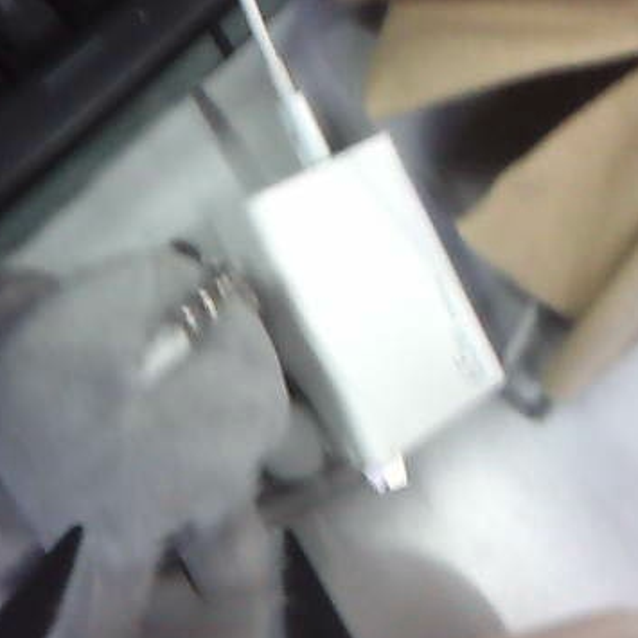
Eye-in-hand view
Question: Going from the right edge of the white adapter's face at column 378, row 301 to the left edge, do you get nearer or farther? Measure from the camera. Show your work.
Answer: Normal (right, down, forward): [0.38, 0.00, -0.93]
Result: Nearer.

